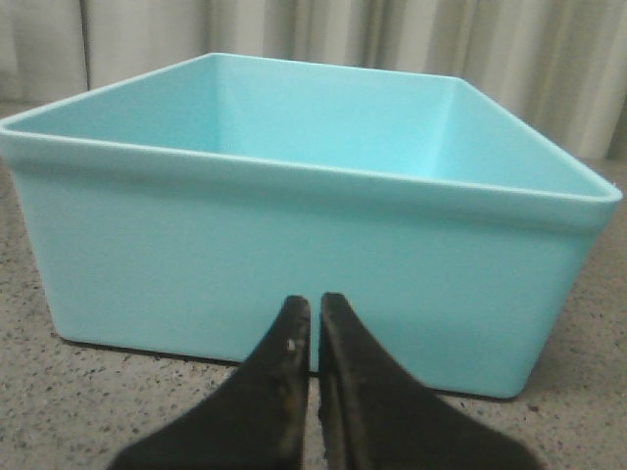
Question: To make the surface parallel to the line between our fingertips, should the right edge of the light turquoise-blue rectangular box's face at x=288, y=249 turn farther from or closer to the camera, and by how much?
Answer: Turn it 6° farther from the camera

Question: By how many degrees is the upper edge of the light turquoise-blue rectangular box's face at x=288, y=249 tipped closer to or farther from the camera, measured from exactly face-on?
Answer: 32° closer

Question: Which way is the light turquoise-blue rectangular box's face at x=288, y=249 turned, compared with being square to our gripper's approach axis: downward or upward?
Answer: Down

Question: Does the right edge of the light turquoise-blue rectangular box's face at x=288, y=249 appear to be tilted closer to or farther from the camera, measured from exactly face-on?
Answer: Closer

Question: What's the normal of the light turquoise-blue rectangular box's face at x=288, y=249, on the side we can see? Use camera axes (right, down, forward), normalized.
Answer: x=-0.09, y=0.51, z=-0.86

